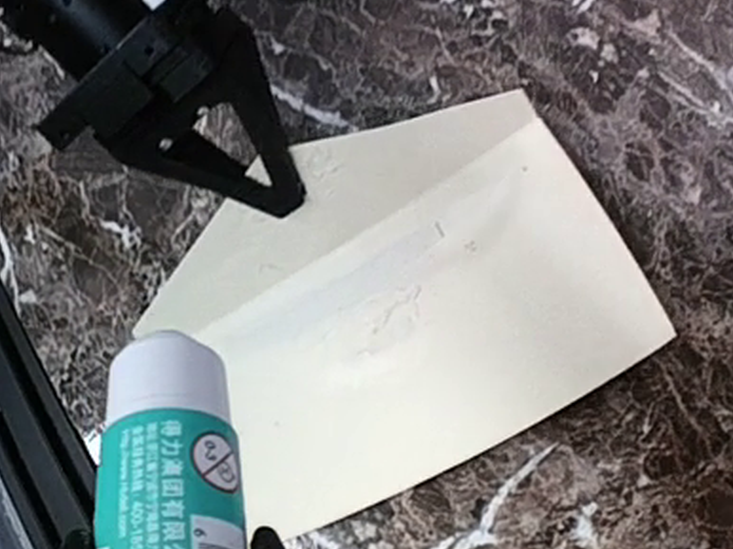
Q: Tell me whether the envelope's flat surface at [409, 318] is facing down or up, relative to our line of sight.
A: Up
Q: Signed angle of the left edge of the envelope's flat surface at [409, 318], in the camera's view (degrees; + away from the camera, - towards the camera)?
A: 9
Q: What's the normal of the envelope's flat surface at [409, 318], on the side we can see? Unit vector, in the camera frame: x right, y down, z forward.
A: [-0.21, -0.27, -0.94]
